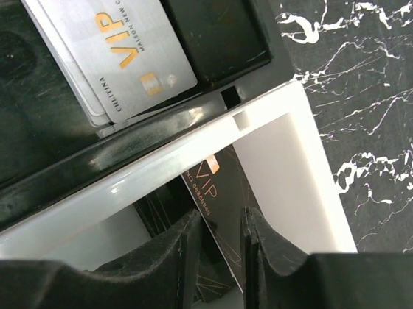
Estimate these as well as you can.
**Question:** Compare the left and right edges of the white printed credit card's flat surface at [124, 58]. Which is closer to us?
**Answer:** Left

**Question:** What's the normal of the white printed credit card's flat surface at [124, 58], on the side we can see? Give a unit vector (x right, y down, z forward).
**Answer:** (0.39, 0.06, -0.92)

